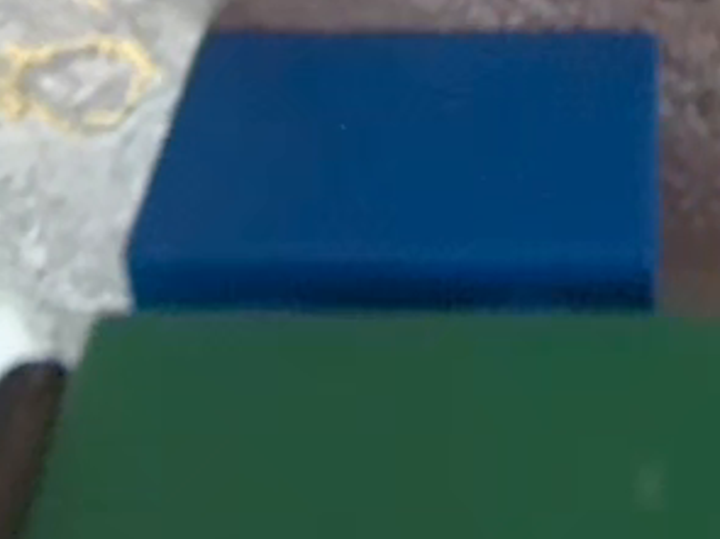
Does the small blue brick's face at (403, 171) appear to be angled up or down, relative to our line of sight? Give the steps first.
Normal (right, down, forward): x=-0.10, y=-0.66, z=-0.75
Result: up
